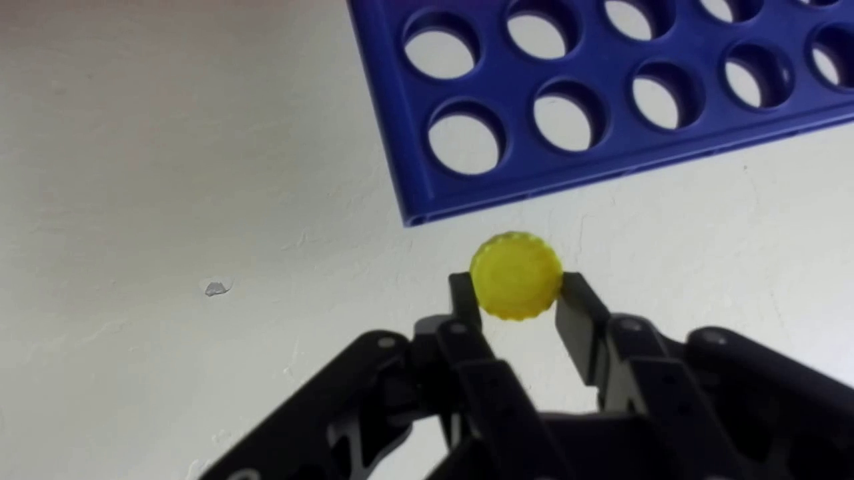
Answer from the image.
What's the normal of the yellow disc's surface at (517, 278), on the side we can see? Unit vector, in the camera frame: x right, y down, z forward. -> [-0.12, 0.01, -0.99]
